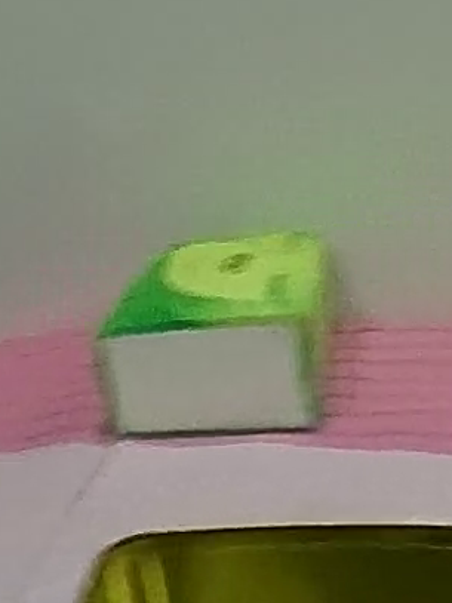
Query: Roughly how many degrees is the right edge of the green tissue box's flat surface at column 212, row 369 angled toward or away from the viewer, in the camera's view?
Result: 10 deg toward the viewer
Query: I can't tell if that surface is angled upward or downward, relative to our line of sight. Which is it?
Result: downward
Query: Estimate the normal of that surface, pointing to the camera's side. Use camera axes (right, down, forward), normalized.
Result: x=-0.16, y=0.32, z=-0.93
